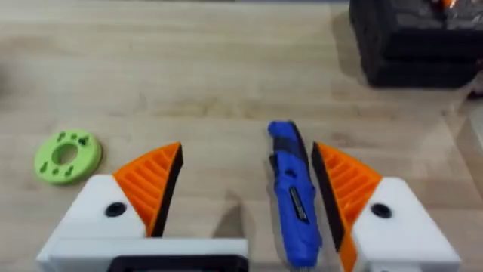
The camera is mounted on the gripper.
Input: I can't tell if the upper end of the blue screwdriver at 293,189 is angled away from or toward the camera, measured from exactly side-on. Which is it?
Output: away from the camera
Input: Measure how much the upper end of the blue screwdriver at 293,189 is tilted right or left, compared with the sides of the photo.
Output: 8° left
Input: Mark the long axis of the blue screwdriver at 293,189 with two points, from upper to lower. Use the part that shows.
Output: 283,119 and 304,268
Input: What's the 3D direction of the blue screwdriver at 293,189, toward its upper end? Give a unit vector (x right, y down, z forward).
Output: x=-0.04, y=-0.86, z=0.51
